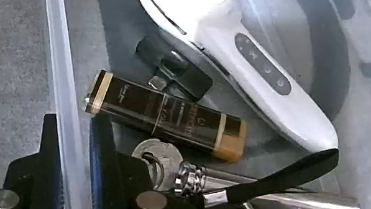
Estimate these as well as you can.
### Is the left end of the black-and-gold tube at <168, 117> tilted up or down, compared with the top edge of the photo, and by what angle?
19° up

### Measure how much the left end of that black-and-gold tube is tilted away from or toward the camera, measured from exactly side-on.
9° toward the camera

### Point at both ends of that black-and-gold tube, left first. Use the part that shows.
<89, 89> and <247, 144>

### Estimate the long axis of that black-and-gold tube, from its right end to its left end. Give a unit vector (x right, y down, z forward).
(-0.93, -0.33, -0.17)

